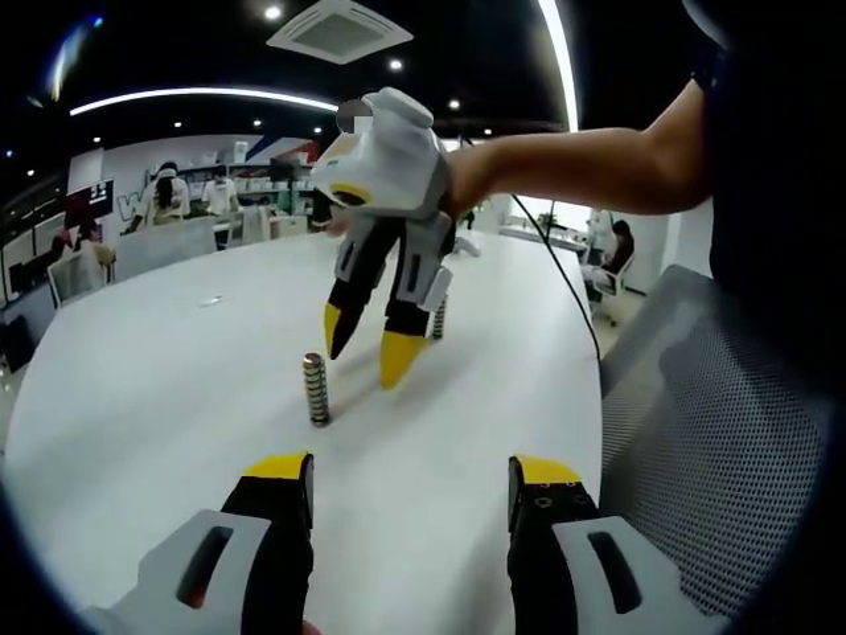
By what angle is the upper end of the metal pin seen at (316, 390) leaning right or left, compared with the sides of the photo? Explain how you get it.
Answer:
Ends: upper (312, 353); lower (321, 426)
Result: 7° left
